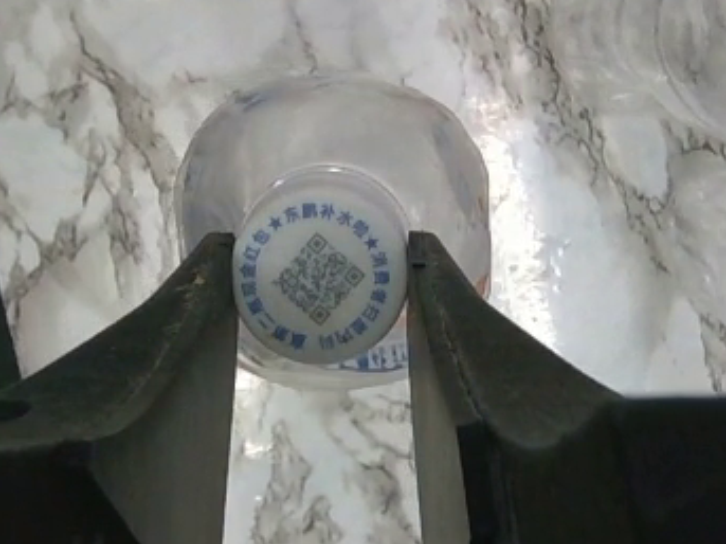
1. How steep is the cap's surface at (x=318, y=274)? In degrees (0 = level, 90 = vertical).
5 degrees
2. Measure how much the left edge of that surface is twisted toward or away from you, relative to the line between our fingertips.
1 degree toward me
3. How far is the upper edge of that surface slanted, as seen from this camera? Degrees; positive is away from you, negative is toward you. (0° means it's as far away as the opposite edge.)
-13
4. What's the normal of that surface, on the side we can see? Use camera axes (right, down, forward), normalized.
(0.02, 0.23, -0.97)
